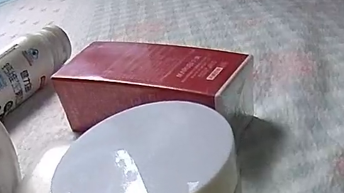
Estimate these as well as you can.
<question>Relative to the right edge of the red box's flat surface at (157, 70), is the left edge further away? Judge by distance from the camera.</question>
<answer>yes</answer>
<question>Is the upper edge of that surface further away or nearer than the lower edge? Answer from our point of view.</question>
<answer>further away</answer>
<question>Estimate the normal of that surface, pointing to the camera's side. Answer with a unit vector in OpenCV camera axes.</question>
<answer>x=-0.13, y=-0.80, z=-0.58</answer>
